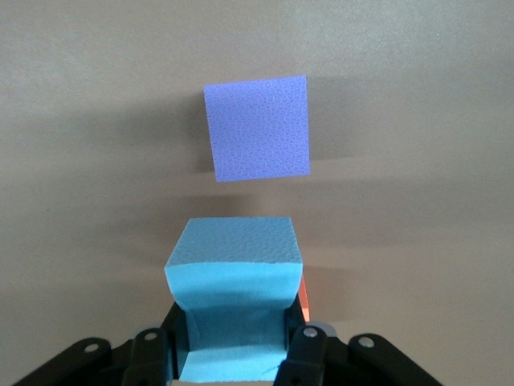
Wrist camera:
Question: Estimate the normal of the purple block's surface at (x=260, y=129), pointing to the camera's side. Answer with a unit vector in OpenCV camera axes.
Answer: (-0.04, 0.35, -0.94)

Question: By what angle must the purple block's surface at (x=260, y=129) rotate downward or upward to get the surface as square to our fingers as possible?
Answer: turn it 14 degrees up

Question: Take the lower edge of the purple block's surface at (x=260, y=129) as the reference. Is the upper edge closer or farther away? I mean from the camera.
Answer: closer

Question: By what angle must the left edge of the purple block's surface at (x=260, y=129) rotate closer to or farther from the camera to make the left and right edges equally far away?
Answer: turn it 2 degrees closer to the camera

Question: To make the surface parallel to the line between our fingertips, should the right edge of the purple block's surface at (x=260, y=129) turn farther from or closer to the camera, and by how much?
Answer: turn it 3 degrees farther from the camera

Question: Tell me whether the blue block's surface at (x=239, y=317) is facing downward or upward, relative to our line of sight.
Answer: down

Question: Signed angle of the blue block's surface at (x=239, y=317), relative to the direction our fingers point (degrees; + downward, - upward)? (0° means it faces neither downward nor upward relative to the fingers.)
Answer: 7

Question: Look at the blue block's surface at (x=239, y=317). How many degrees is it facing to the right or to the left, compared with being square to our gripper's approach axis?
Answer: 1 degree left

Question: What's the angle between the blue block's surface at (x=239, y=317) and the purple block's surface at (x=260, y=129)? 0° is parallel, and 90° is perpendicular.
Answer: 7 degrees

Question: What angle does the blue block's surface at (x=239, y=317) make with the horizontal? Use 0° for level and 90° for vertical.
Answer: 7 degrees

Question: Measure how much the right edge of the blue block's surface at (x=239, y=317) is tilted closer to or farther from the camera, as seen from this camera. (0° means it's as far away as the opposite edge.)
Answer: 5 degrees closer

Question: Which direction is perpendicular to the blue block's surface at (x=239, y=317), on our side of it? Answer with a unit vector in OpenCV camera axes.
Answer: (-0.02, 0.24, -0.97)

